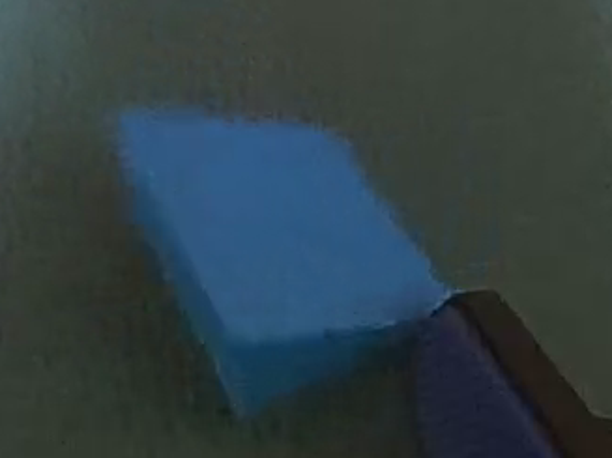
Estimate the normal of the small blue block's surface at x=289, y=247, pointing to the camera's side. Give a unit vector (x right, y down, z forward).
x=0.34, y=-0.71, z=-0.62
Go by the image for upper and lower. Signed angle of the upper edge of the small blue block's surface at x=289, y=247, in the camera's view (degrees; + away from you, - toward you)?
48
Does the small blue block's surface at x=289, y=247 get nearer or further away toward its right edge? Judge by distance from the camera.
Further away
